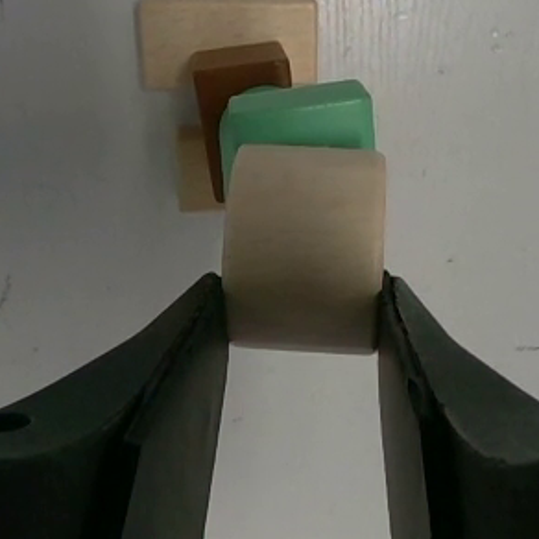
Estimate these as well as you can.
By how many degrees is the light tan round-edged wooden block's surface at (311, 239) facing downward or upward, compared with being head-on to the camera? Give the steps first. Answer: Normal (right, down, forward): [0.01, -0.03, -1.00]
Result: 4 degrees up
